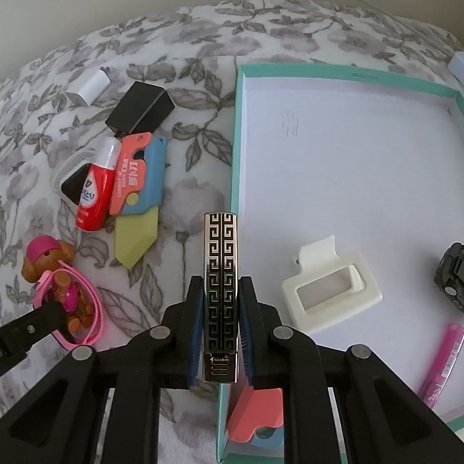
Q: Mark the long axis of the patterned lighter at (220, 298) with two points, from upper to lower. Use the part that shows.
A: (221, 212) and (219, 383)
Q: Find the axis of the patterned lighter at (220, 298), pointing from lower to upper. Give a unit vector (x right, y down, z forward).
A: (0.00, -0.99, 0.16)
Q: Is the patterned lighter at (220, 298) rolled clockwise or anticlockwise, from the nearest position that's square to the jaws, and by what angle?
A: clockwise by 1 deg
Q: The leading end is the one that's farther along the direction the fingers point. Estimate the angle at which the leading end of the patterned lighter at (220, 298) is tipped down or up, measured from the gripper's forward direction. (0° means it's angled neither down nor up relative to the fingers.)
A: up by 63 deg
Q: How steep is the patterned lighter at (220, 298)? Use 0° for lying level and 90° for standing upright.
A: 7 deg
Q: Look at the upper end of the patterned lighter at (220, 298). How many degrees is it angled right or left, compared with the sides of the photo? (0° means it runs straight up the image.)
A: right by 1 deg
